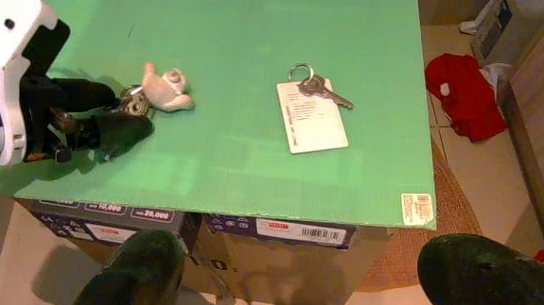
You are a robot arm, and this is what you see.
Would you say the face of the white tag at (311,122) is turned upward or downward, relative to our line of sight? Up.
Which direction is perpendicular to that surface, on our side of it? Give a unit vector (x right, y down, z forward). [0.00, -0.57, -0.82]
